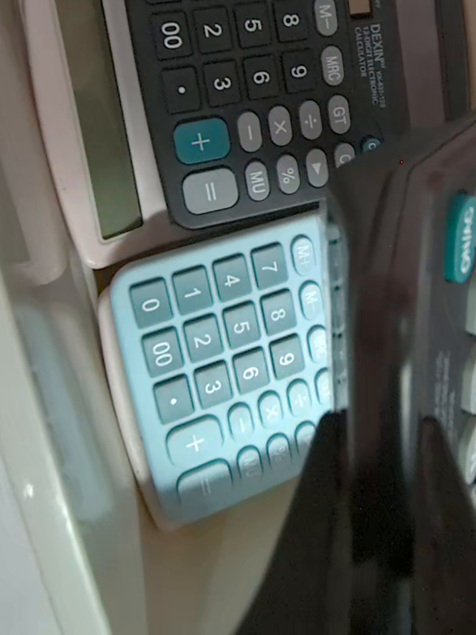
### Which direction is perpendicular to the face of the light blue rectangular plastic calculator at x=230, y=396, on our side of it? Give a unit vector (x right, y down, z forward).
x=0.16, y=0.41, z=-0.90

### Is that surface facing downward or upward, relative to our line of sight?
Down.

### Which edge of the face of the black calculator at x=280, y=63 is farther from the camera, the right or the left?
Right.

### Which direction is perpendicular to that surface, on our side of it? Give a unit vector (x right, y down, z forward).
x=0.10, y=0.42, z=-0.90

